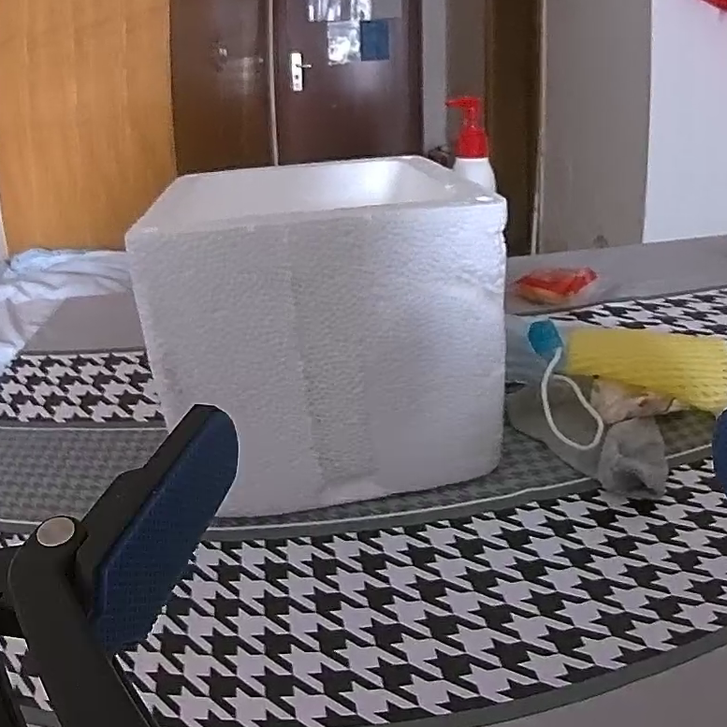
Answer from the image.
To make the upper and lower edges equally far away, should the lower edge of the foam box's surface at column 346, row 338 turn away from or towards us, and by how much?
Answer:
turn it 25 deg towards us
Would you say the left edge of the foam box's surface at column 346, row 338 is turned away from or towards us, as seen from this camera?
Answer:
towards
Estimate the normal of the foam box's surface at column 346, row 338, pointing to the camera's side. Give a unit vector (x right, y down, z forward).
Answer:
[0.18, 0.45, -0.87]
